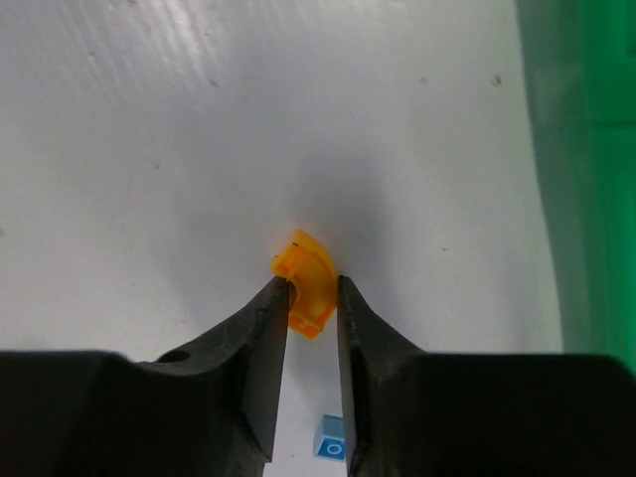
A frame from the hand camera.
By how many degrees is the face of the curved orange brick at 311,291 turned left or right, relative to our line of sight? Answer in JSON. {"direction": "right", "degrees": 12}
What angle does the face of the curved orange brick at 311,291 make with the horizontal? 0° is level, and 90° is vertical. 13°
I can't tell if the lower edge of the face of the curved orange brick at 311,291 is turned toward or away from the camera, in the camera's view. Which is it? away
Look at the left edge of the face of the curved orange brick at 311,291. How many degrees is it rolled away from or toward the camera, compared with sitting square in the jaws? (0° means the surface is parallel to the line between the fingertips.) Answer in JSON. {"direction": "toward", "degrees": 14}
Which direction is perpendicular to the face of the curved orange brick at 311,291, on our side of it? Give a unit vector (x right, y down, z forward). (0.20, 0.35, -0.91)
